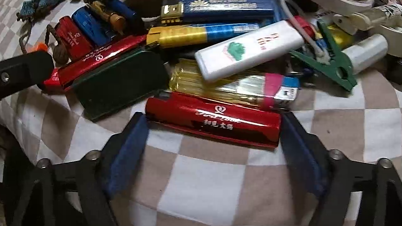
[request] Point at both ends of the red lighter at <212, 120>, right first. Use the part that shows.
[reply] <280, 132> and <146, 102>
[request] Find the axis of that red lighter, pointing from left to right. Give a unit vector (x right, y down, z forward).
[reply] [0.96, 0.22, -0.18]
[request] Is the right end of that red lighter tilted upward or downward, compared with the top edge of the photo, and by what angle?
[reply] 13 degrees down
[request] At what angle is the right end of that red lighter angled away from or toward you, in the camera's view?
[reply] 8 degrees toward
